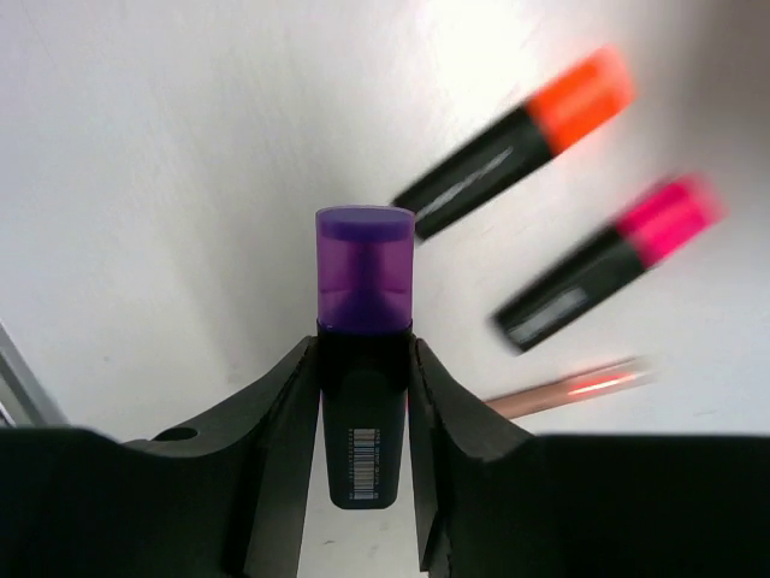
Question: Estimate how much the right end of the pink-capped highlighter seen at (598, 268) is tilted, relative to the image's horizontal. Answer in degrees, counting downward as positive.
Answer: -37

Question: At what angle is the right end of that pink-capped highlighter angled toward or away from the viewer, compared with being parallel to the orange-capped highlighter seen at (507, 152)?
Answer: Toward by 2°

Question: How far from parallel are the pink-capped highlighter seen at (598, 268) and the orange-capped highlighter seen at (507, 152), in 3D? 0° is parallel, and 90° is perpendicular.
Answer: 5°

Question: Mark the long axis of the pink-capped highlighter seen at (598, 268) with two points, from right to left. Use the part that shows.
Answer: (706, 186) and (507, 338)

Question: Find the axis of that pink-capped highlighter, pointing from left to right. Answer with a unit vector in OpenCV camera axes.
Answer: x=0.74, y=-0.63, z=-0.23

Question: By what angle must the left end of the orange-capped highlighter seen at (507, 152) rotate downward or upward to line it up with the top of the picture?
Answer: Turn it up by 37°

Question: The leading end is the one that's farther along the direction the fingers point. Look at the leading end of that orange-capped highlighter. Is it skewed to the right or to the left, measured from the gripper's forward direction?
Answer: Right

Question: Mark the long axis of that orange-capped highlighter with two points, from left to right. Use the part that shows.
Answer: (409, 225) and (624, 65)

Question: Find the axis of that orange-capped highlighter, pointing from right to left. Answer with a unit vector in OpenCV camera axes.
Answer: x=-0.79, y=0.57, z=0.22

